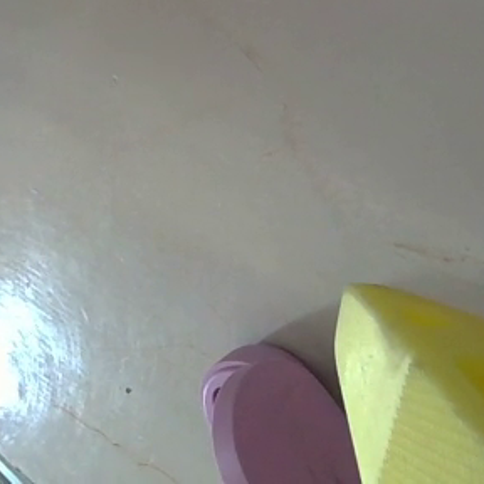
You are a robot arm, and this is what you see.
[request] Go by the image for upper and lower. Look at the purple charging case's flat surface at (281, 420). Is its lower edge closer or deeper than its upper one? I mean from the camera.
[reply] closer
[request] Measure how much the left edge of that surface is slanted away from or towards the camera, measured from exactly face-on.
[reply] towards the camera by 33 deg
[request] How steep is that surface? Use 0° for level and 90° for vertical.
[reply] 80 deg
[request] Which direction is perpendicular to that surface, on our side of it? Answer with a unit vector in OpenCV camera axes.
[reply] (0.50, -0.36, -0.79)
